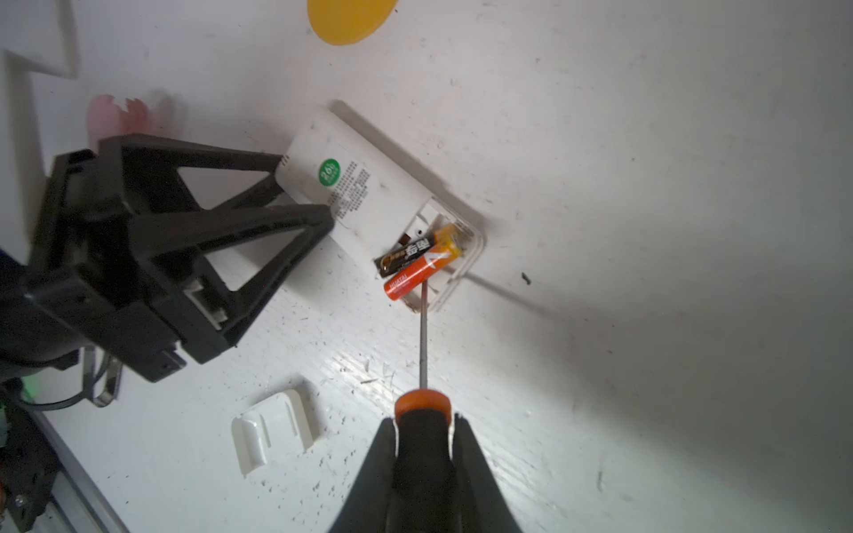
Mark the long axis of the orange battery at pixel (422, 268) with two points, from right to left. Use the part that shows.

(456, 242) and (387, 295)

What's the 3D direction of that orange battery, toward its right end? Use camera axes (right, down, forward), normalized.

[0.79, -0.56, -0.25]

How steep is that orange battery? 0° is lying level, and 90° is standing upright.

0 degrees.

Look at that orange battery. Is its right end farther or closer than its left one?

Closer.

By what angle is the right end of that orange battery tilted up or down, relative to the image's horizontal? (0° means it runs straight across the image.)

Up by 37 degrees.

